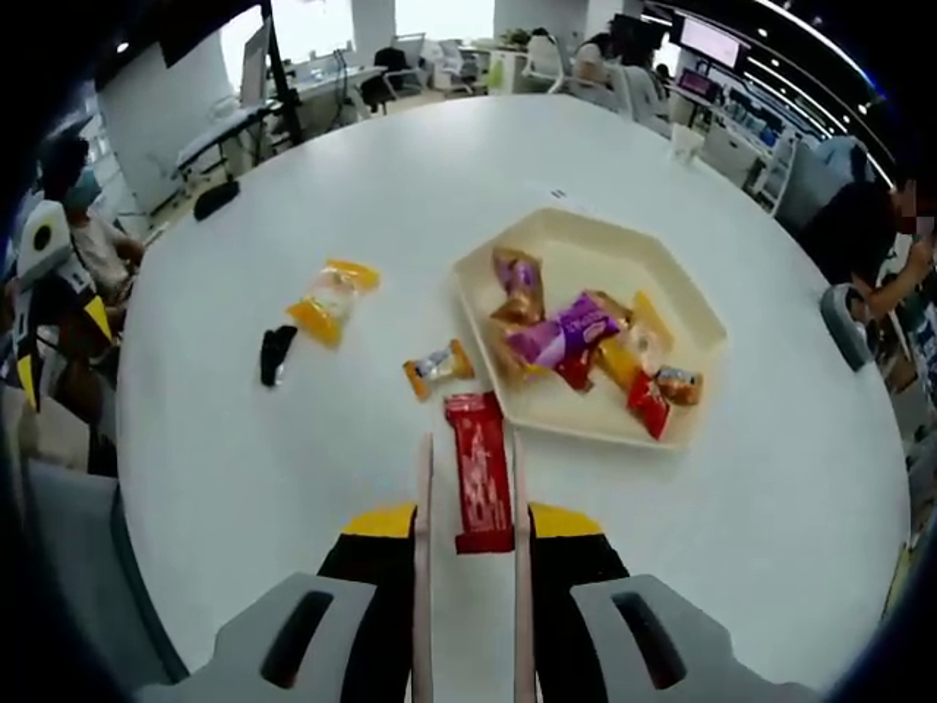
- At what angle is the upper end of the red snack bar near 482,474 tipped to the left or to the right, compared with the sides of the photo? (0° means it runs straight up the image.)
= left by 5°
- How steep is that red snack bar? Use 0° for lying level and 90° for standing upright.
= 0°
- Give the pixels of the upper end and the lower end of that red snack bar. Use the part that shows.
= 475,394 and 490,553
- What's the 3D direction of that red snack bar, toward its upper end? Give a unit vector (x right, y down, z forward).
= x=-0.08, y=-0.86, z=0.50
